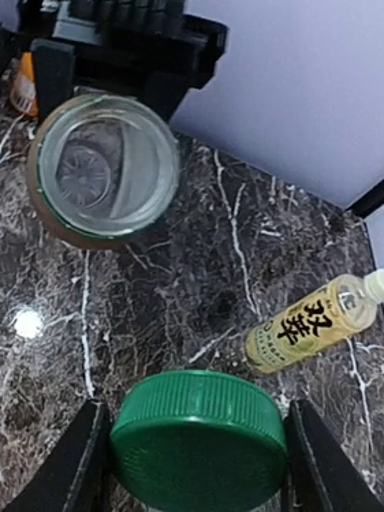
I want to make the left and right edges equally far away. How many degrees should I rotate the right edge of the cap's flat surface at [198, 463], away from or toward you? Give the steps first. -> Normal (right, down, forward): x=-0.06, y=0.46, z=-0.89
Result: Turn it 5 degrees away from me
